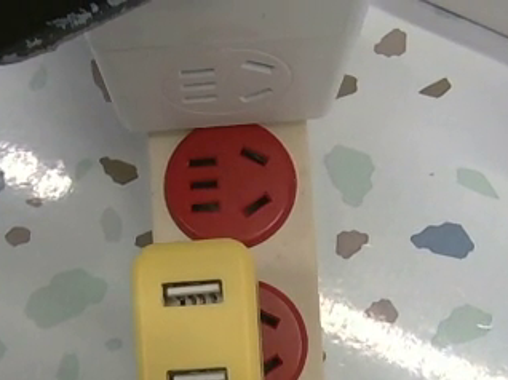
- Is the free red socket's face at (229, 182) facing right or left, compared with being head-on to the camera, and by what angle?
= left by 5°
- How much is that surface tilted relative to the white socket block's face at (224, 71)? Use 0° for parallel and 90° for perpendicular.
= 86°
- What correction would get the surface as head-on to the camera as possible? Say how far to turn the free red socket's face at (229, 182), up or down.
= turn it down by 16°
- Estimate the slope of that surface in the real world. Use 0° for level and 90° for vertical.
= 4°
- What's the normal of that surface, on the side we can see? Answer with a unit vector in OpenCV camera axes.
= [-0.04, -0.27, -0.96]
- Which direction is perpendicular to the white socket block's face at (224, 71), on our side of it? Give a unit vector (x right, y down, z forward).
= [0.03, 0.94, -0.34]
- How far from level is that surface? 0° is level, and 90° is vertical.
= 88°
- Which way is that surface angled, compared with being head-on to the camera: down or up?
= down
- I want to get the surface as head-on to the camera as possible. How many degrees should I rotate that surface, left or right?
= turn it left by 2°
